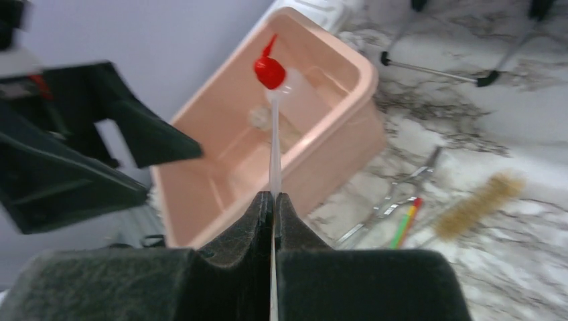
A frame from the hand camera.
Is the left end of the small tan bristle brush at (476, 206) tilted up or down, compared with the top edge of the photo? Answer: Down
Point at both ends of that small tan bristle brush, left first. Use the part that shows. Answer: (437, 234) and (520, 176)
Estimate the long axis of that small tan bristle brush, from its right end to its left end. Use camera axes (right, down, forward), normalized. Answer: [-0.74, 0.64, 0.20]
